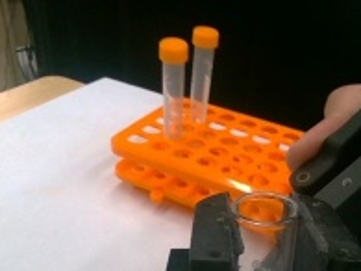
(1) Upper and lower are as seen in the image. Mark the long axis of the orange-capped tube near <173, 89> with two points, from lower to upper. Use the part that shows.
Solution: <172, 138> and <173, 38>
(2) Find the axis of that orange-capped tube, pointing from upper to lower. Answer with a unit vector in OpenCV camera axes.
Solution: x=-0.03, y=0.81, z=0.59
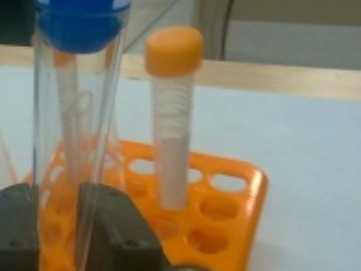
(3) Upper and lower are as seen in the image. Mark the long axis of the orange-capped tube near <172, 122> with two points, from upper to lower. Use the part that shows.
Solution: <173, 27> and <170, 208>
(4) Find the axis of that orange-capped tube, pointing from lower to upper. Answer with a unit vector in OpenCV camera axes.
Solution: x=0.00, y=-0.80, z=-0.60
